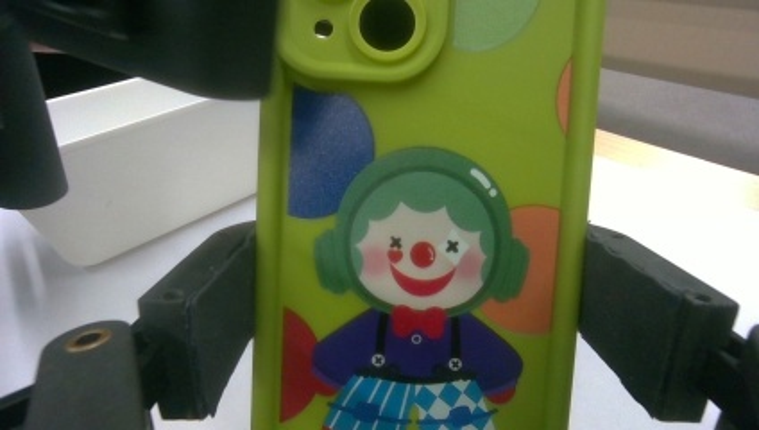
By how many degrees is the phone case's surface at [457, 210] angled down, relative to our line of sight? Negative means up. 5
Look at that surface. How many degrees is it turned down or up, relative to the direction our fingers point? 12° up.
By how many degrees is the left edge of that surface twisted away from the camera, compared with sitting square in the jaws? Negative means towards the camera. 2
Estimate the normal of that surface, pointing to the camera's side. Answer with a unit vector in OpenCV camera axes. [-0.02, 0.10, -0.99]
